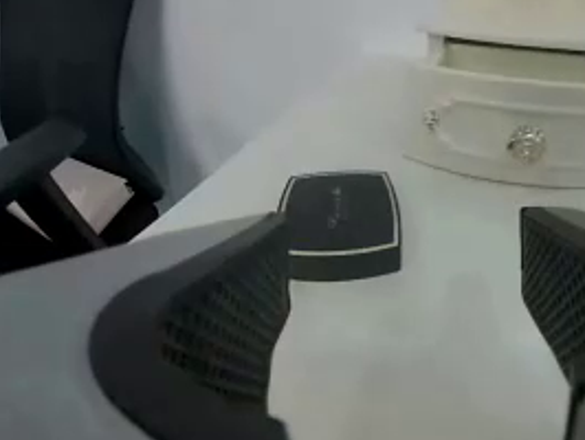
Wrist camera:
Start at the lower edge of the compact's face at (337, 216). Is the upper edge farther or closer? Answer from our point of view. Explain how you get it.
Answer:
Normal (right, down, forward): [-0.14, -0.70, -0.70]
Result: farther
